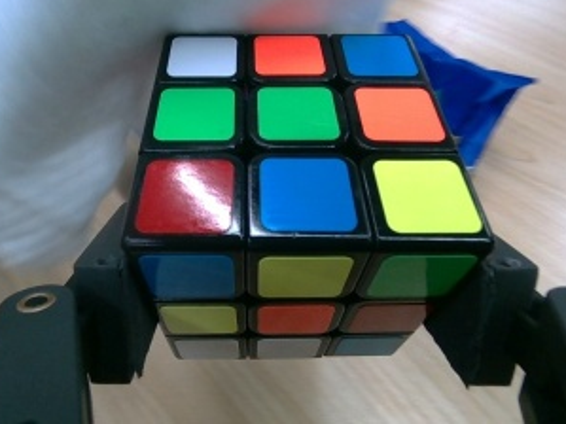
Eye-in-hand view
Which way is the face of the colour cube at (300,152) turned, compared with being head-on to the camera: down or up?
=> Up.
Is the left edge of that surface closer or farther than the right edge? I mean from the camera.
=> Closer.
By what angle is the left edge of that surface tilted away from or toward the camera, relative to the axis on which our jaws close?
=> 1° toward the camera.
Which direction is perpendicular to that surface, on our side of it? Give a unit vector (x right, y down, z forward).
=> [0.09, -0.50, -0.86]
